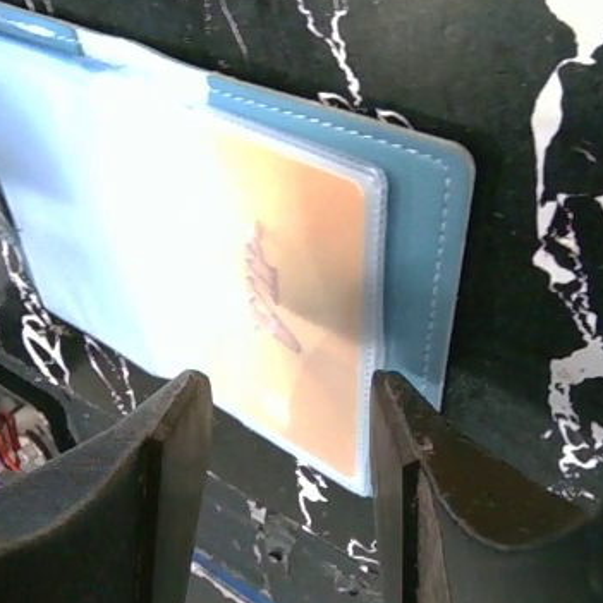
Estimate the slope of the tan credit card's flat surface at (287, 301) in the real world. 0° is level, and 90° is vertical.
2 deg
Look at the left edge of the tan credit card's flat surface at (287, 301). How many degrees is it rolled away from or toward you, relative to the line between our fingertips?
Away from me by 37 deg
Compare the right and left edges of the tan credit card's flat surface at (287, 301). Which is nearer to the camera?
The right edge
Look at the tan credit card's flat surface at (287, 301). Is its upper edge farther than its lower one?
No
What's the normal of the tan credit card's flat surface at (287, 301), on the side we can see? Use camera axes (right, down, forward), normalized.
(-0.62, 0.49, -0.62)
